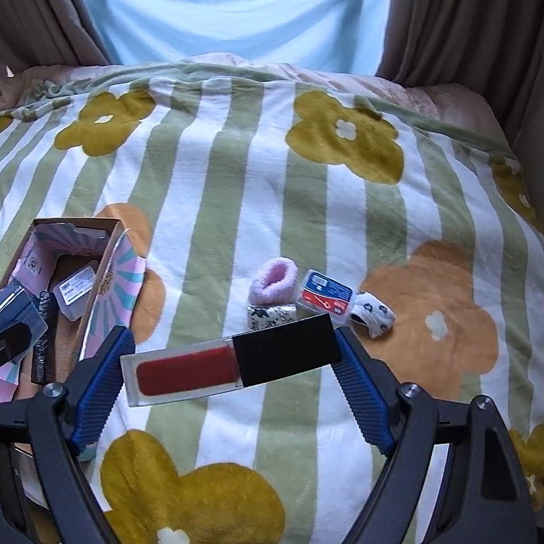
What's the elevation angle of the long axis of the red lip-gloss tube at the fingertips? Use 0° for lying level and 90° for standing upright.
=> 3°
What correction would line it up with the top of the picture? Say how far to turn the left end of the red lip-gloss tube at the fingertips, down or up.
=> Turn it 13° up
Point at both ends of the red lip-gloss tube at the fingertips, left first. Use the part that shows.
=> (124, 383) and (335, 336)
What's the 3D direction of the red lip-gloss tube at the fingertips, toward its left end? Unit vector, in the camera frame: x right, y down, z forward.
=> [-0.95, 0.22, -0.22]
